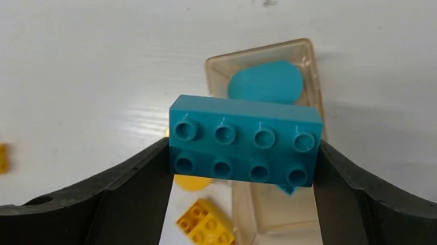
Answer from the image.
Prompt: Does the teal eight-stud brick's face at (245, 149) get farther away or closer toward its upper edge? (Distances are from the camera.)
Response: Closer.

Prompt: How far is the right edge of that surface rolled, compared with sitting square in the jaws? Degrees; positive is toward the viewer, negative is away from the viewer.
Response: 1

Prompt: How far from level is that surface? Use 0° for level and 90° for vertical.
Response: 22 deg.

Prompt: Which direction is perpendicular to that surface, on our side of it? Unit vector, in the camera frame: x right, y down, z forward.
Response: (-0.13, 0.37, -0.92)

